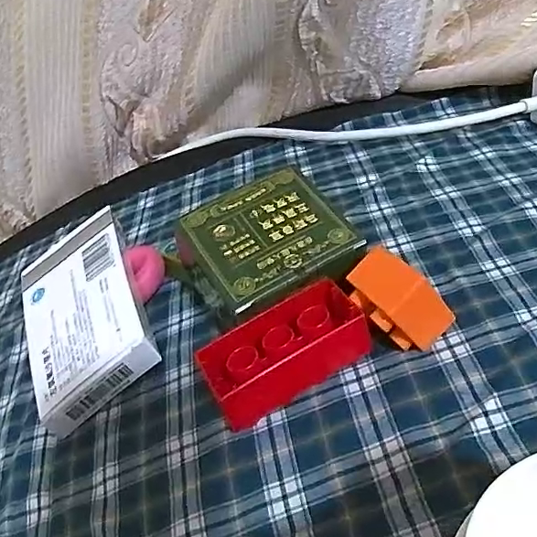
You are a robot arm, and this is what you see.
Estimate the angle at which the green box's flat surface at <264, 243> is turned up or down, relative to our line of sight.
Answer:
up by 44 degrees
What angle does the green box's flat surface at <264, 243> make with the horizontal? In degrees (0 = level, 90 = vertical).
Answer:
18 degrees
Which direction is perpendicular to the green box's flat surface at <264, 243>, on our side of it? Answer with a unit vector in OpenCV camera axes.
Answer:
x=-0.08, y=-0.67, z=-0.74
